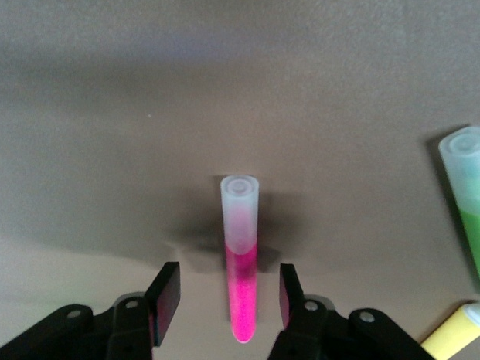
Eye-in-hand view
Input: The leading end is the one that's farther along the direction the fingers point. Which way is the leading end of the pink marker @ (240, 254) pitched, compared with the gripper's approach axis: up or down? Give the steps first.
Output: Ends: lower (243, 342); upper (238, 175)
Axis, upper to lower (right, down, forward): [0.02, 0.80, 0.60]
Fingers: [0.03, -0.09, 1.00]
Result: Down.
